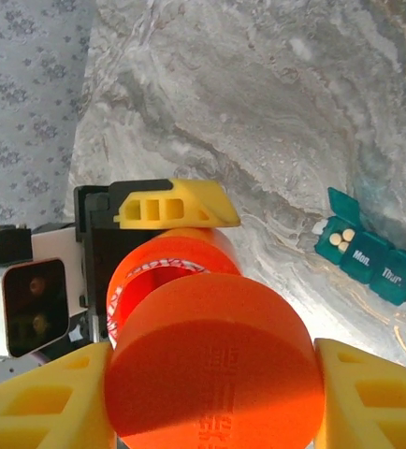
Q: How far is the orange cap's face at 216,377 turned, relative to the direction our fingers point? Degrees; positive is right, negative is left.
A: -1
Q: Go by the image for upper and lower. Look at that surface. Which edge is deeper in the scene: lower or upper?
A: the lower edge
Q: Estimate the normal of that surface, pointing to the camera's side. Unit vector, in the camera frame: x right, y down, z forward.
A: [-0.02, 0.27, -0.96]
